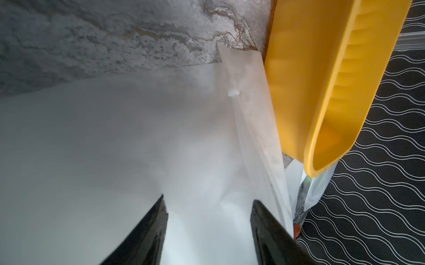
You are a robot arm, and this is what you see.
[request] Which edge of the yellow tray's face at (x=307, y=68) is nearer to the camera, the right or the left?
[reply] Right.
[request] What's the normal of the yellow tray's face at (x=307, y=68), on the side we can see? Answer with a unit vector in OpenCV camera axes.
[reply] (-0.91, 0.02, -0.42)
